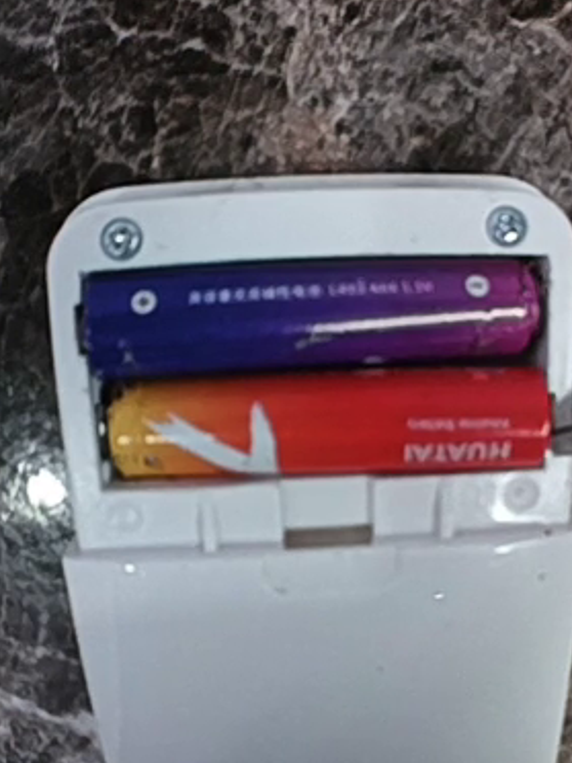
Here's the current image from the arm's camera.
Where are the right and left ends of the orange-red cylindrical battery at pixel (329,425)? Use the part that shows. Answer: (551,417) and (107,433)
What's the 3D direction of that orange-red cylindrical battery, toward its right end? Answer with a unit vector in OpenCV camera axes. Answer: (1.00, -0.04, -0.03)
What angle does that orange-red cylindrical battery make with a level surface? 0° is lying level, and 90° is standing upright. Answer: 2 deg
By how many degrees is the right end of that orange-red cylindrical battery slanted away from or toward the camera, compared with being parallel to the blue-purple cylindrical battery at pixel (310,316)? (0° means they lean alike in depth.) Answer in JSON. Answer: {"direction": "toward", "degrees": 3}
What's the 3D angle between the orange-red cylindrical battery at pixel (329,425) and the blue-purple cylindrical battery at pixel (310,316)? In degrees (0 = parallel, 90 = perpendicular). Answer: 4 deg
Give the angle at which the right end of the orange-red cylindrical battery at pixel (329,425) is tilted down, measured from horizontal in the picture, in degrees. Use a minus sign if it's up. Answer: -2
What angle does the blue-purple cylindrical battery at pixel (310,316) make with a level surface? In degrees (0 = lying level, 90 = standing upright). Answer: 2 deg
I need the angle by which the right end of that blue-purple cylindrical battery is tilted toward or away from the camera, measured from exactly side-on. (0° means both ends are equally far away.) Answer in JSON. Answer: {"direction": "away", "degrees": 4}
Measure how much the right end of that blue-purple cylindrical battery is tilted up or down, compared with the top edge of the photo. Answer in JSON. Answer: {"direction": "up", "degrees": 3}
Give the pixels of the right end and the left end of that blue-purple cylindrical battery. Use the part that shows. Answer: (540,307) and (81,334)
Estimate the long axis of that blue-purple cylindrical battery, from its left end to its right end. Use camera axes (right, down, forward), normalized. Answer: (1.00, -0.06, 0.02)
